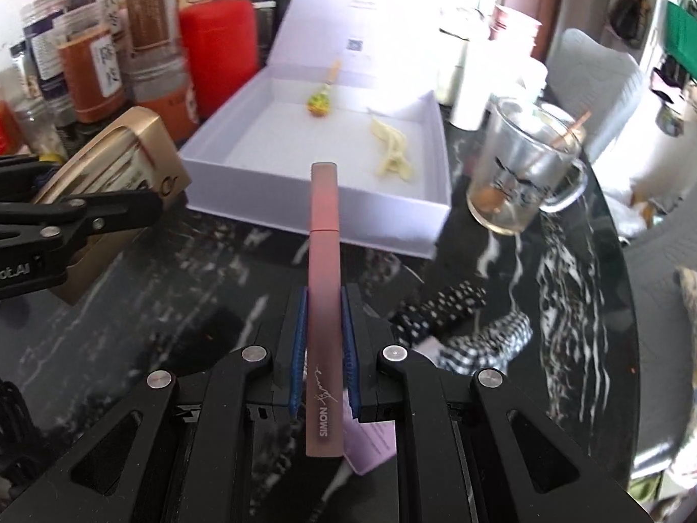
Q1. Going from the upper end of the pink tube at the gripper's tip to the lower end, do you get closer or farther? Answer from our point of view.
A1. closer

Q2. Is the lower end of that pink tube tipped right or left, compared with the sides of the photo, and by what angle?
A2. 0 degrees

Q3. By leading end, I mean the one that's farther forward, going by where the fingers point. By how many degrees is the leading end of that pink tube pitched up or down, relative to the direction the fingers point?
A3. up by 40 degrees

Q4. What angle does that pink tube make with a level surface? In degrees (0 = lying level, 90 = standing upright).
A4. 8 degrees

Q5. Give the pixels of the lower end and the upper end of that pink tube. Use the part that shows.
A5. (323, 456) and (324, 163)

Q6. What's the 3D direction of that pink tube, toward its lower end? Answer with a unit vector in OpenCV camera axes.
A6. [0.04, 0.90, -0.44]

